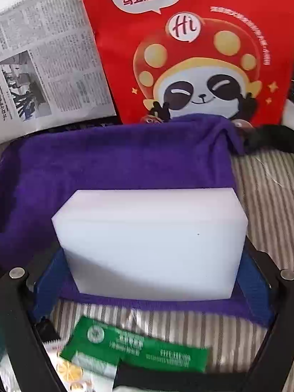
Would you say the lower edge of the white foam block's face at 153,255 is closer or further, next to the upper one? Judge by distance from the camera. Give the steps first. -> Normal (right, down, forward): (-0.11, 0.34, -0.94)
Result: Further.
